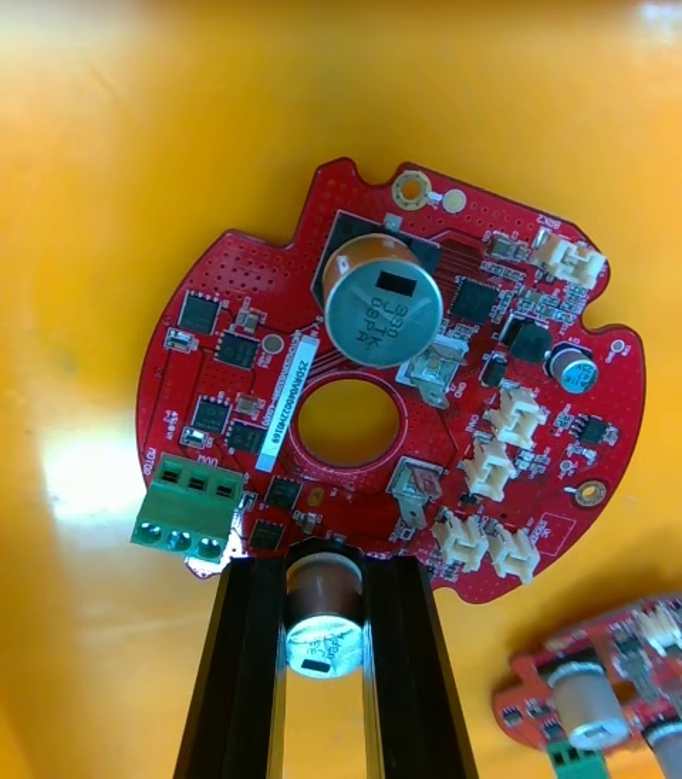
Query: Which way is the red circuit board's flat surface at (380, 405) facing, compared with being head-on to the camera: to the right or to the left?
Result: to the right
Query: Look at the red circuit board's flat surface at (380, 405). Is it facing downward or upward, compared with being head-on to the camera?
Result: downward
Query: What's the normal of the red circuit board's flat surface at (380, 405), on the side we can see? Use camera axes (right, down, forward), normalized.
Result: x=0.22, y=0.46, z=-0.86
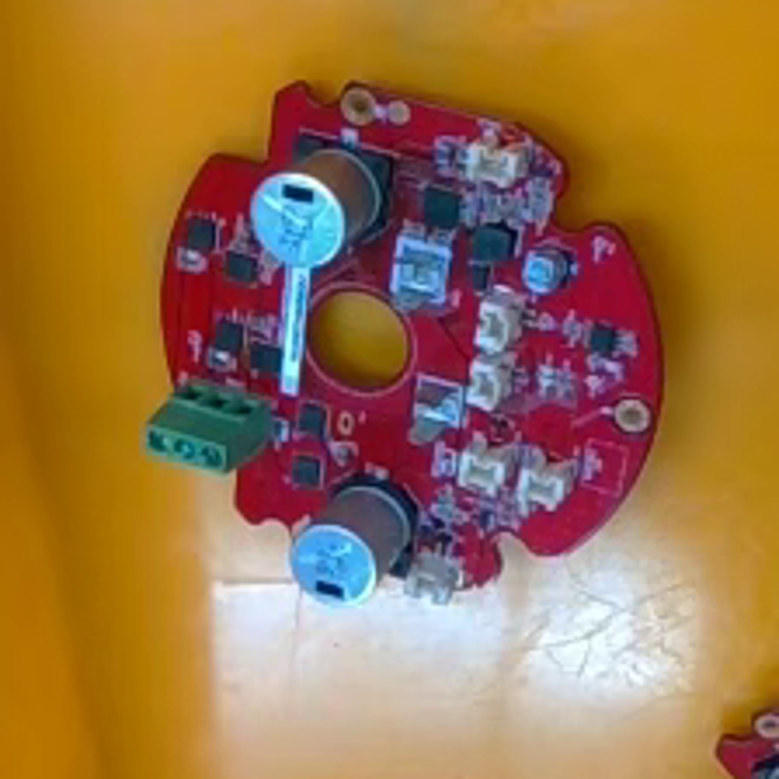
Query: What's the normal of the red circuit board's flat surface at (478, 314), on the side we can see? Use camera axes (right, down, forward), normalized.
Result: x=-0.40, y=0.43, z=-0.81
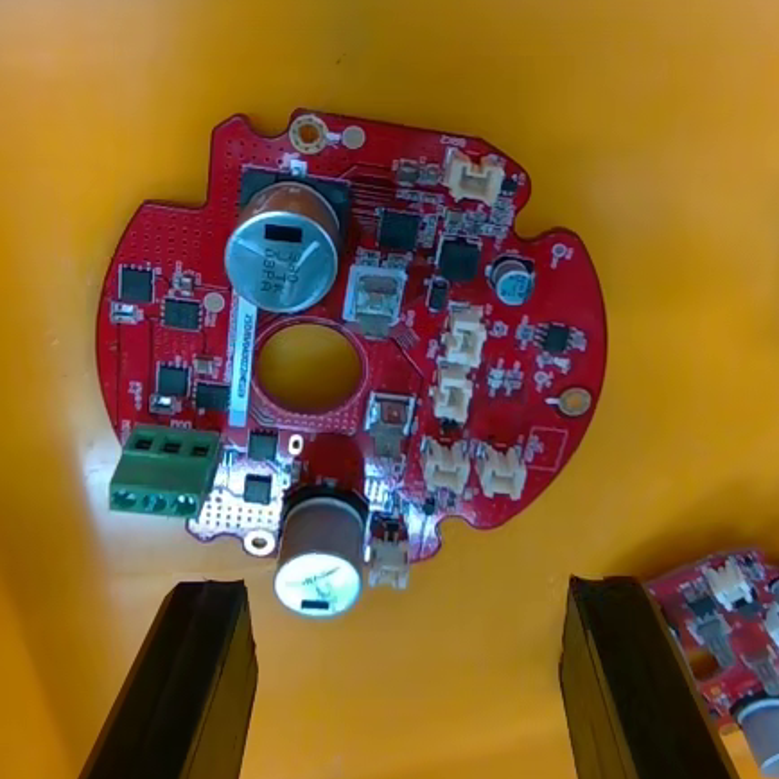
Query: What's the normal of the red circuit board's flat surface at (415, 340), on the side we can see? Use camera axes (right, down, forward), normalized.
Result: x=0.03, y=0.55, z=-0.84
